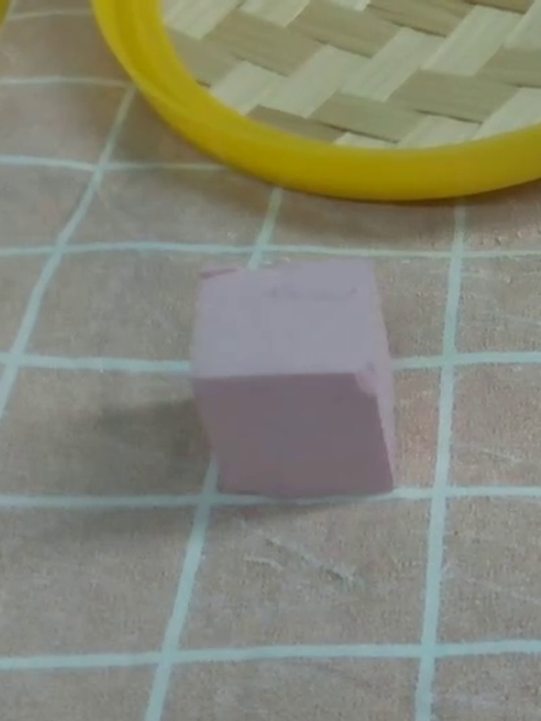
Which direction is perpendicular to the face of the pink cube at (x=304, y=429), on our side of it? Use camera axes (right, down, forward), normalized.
[-0.10, 0.66, -0.75]
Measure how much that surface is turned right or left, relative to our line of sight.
6 degrees left
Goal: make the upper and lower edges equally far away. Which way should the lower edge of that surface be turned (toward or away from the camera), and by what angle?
Turn it 44 degrees toward the camera
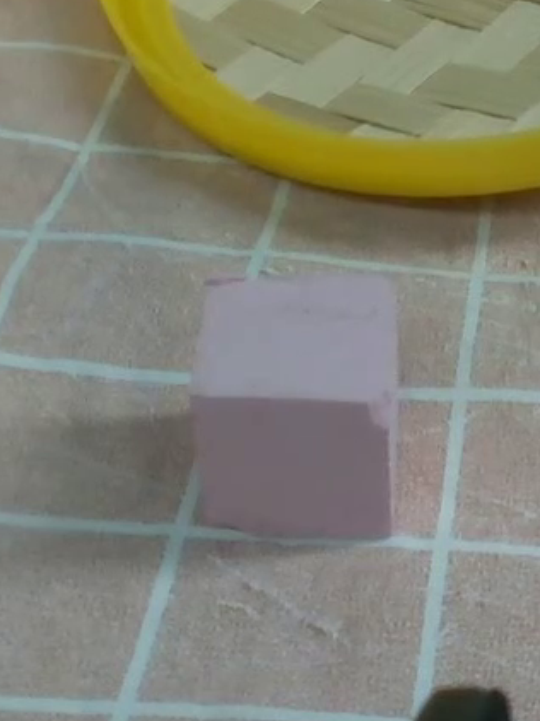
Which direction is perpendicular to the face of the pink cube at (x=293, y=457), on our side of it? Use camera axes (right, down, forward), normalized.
[-0.12, 0.64, -0.76]
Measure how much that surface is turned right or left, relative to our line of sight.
9 degrees left
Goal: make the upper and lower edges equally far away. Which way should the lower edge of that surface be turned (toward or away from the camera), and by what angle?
Turn it 44 degrees toward the camera
